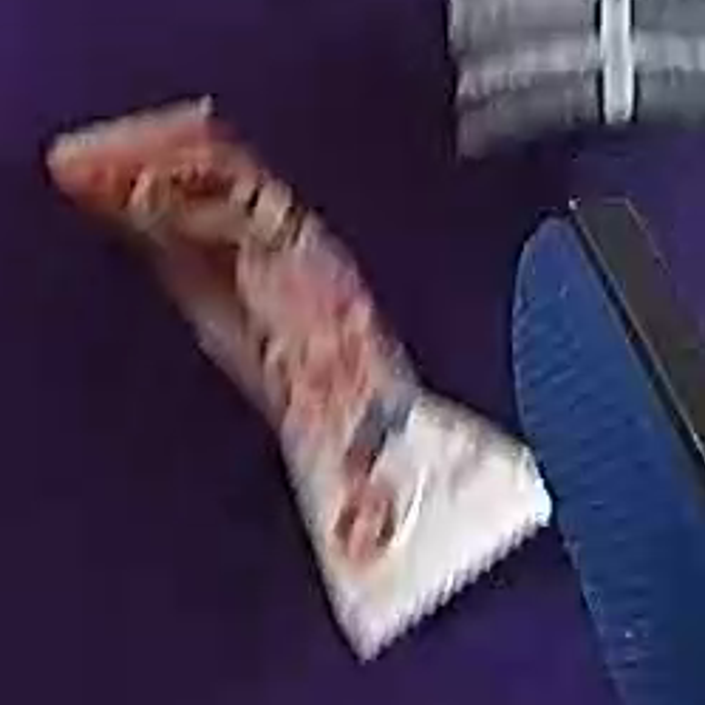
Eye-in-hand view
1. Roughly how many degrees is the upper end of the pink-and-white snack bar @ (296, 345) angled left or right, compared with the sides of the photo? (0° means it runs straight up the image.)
Left by 35°
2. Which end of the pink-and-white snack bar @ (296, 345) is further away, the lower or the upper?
The upper end
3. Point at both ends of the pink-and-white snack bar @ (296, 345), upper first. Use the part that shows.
(125, 95) and (469, 591)
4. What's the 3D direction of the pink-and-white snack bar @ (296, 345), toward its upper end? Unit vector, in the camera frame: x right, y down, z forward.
x=-0.51, y=-0.72, z=0.47
